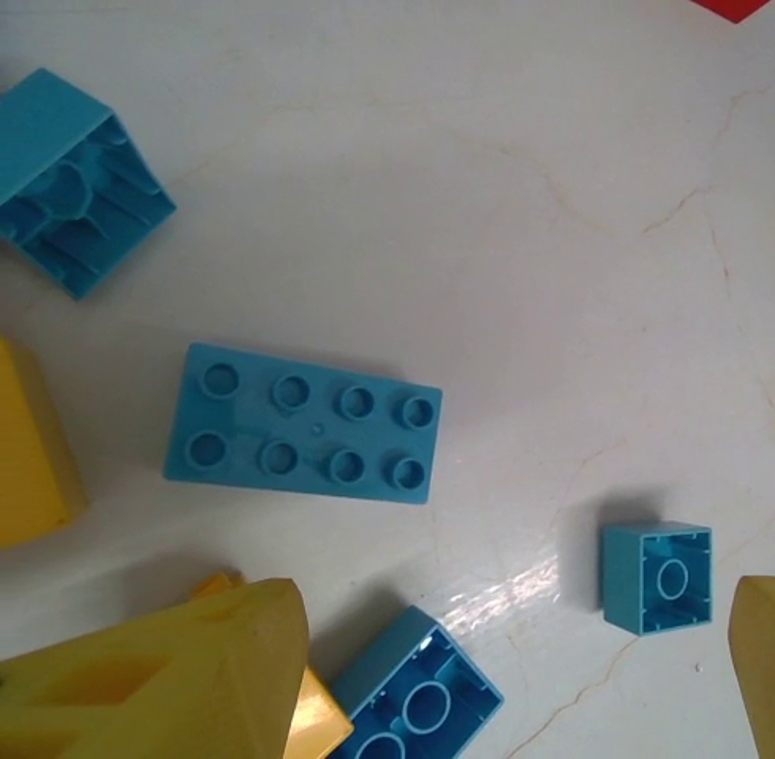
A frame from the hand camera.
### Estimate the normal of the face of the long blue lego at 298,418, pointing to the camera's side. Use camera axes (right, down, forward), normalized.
x=0.30, y=-0.08, z=-0.95

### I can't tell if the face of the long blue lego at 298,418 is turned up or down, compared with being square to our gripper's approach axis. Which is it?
Up.

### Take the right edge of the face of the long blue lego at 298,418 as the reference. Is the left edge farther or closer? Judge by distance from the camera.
Closer.

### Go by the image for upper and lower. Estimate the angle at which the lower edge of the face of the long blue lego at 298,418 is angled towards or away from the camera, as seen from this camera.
Towards by 2°.

